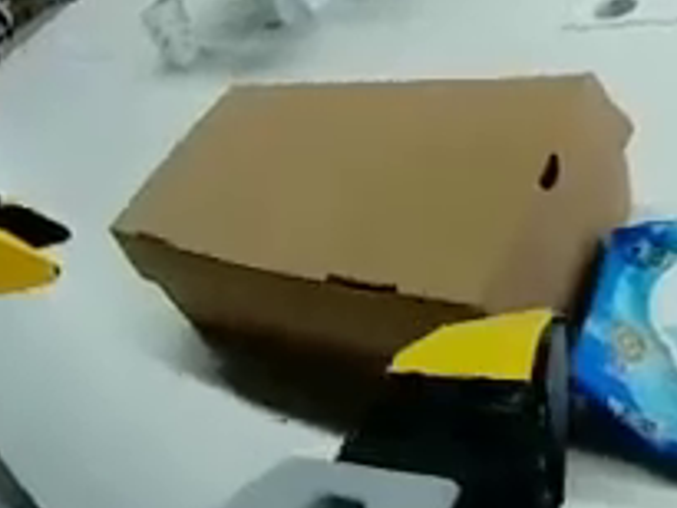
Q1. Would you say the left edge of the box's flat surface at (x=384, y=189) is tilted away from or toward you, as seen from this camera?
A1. Away from me

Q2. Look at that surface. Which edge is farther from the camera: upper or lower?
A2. The upper edge

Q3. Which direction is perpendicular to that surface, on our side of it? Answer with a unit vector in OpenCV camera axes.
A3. [-0.47, -0.67, -0.58]

